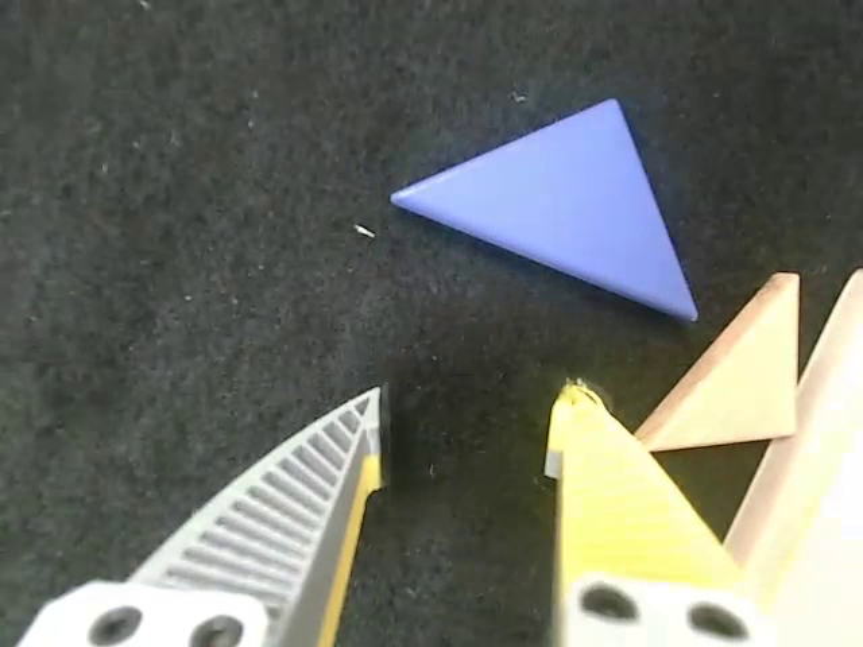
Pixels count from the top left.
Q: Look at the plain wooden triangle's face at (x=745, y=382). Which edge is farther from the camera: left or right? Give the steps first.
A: Normal (right, down, forward): x=0.16, y=0.16, z=-0.98
Result: right
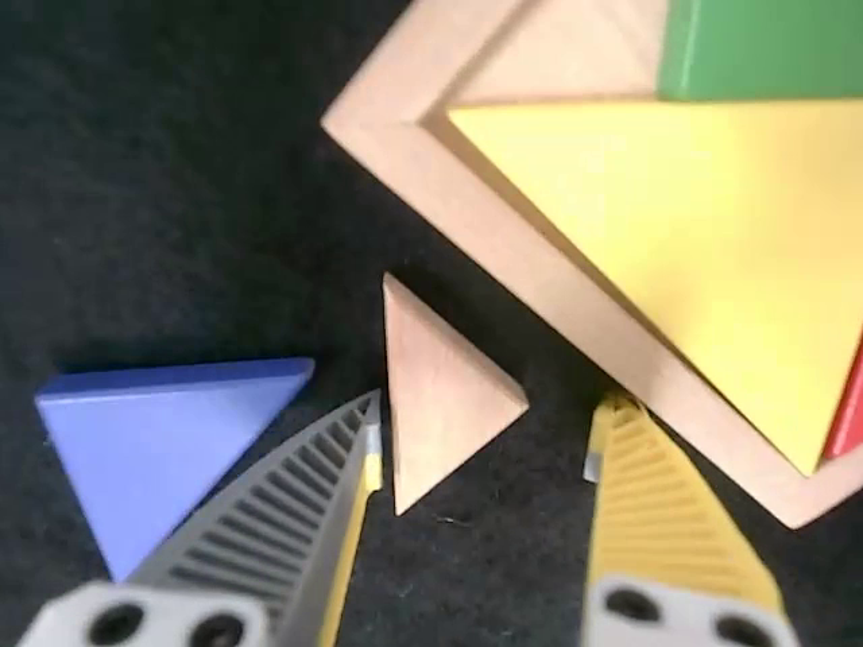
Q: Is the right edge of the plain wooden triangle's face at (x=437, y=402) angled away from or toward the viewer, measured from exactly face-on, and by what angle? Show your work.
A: Normal (right, down, forward): x=0.01, y=0.43, z=-0.90
Result: 1 degree away
